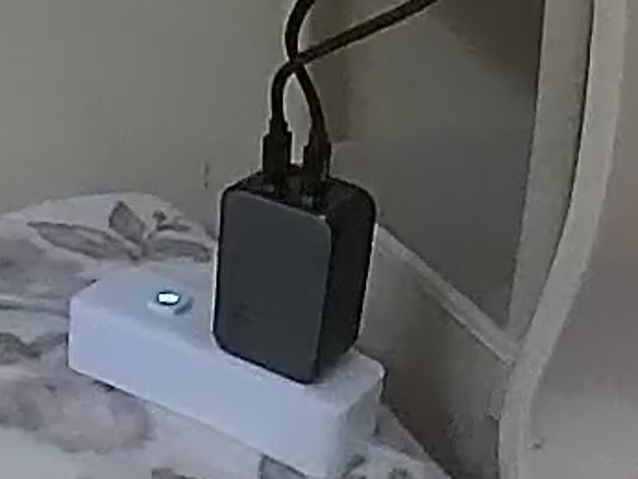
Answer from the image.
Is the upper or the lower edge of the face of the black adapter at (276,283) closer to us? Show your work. Normal (right, down, forward): (-0.35, 0.36, -0.87)
Result: upper
